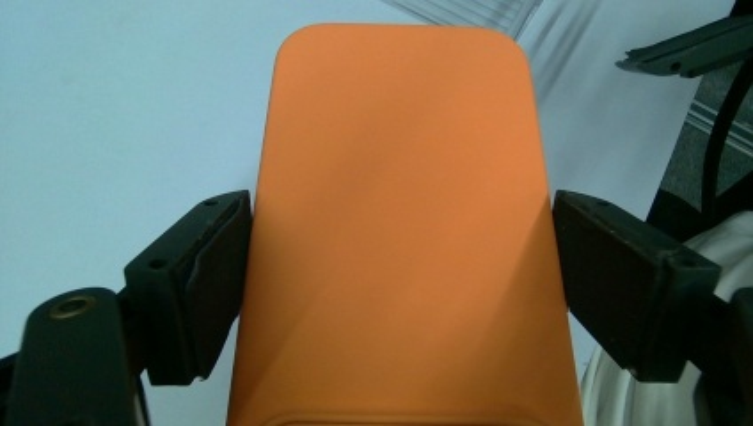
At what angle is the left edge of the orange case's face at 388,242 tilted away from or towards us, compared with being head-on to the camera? Towards us by 4 deg.
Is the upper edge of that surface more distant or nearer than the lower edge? More distant.
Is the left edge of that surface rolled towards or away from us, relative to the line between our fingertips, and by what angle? Towards us by 2 deg.
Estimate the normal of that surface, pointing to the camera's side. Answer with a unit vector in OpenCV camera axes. [0.04, -0.33, -0.94]
